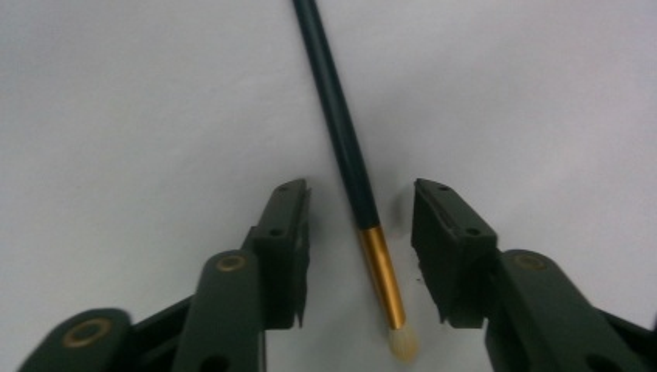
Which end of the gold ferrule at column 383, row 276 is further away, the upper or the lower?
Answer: lower
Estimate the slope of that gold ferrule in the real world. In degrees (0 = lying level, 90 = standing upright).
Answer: 0°
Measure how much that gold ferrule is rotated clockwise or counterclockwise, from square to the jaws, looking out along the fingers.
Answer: CCW by 18°
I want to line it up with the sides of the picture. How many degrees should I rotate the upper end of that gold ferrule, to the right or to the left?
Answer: turn it right by 18°
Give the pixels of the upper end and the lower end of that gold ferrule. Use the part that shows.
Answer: column 368, row 229 and column 399, row 327
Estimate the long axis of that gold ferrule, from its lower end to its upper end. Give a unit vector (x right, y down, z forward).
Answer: x=-0.31, y=-0.93, z=-0.21
